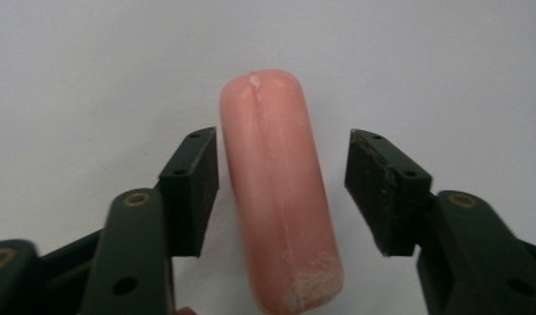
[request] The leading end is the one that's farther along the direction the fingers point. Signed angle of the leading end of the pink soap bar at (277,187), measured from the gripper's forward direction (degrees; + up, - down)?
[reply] 63
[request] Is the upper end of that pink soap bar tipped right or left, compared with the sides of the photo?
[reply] left
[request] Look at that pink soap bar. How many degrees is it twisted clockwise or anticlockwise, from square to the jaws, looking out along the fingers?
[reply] anticlockwise by 14 degrees
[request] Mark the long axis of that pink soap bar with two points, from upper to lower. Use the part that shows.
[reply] (250,73) and (306,311)
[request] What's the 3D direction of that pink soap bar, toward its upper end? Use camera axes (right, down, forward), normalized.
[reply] x=-0.22, y=-0.96, z=0.16
